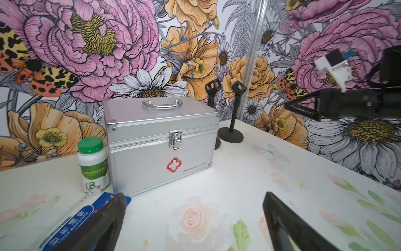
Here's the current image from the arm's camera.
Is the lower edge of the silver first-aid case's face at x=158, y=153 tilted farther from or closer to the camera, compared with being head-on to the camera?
Farther
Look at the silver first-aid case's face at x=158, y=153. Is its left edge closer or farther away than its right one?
Closer
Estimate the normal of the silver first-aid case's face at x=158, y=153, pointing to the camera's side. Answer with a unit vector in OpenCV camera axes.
[0.58, 0.37, -0.73]
